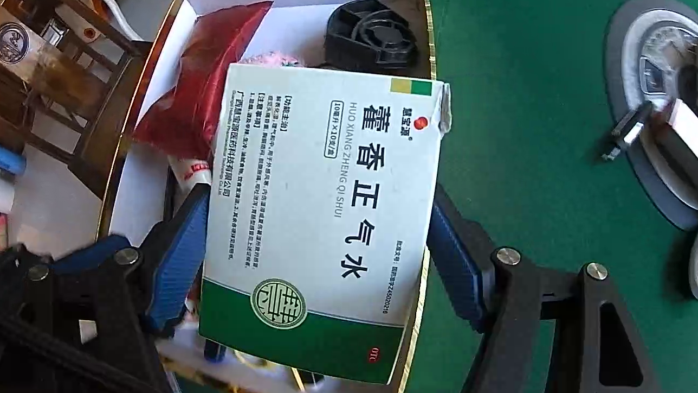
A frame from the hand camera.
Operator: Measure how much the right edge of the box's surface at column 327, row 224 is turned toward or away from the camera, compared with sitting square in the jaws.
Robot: Toward by 14 deg
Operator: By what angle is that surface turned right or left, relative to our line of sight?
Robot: Left by 12 deg
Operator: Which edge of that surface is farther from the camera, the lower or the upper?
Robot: Lower
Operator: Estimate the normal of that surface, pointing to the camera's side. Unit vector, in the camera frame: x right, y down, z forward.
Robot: (-0.14, 0.08, -0.99)
